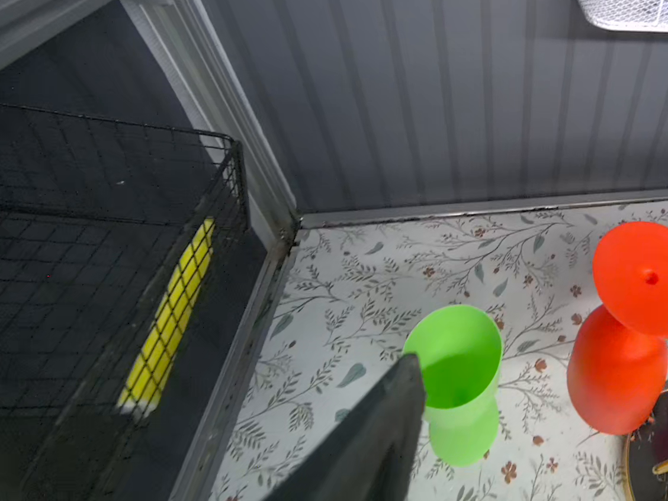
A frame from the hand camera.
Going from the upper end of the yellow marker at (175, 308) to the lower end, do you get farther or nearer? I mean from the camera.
nearer
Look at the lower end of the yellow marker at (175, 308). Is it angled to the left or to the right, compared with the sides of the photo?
to the left
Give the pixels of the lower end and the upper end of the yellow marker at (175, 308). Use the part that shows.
(133, 416) and (210, 218)
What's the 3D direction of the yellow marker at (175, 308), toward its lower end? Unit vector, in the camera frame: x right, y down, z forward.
(-0.04, 0.78, -0.63)
